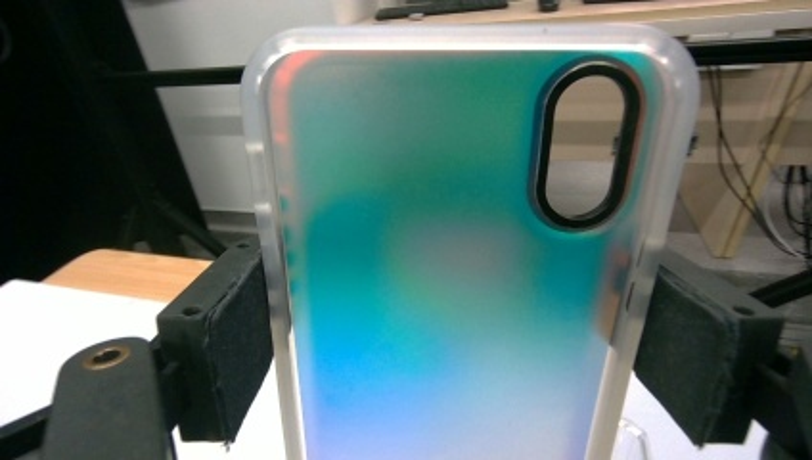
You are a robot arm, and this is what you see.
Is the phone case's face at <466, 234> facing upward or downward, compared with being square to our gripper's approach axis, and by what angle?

down by 4 degrees

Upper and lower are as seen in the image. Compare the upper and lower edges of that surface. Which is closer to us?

upper

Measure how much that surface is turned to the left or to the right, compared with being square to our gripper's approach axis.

left by 3 degrees

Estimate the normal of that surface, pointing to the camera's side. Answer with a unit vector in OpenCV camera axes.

[-0.05, 0.36, -0.93]

